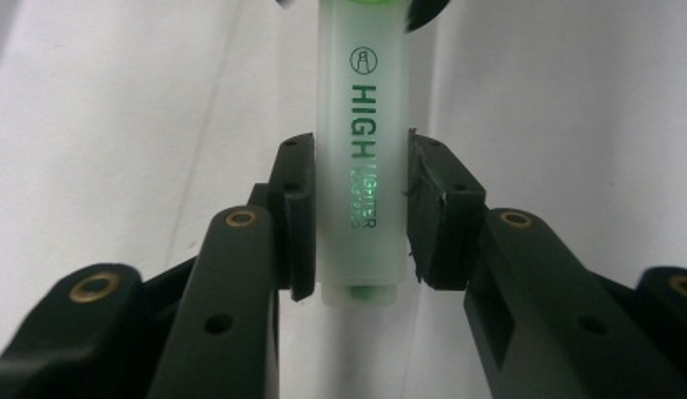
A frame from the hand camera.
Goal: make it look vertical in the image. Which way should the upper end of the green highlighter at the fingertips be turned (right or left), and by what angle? turn it 2° left
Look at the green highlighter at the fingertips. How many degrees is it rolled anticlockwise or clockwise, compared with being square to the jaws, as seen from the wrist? 2° clockwise
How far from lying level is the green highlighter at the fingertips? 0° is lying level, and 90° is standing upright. 16°
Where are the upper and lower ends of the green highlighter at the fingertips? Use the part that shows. (368, 0) and (356, 306)
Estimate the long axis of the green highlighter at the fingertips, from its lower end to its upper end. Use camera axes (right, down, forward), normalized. (0.04, -1.00, -0.08)
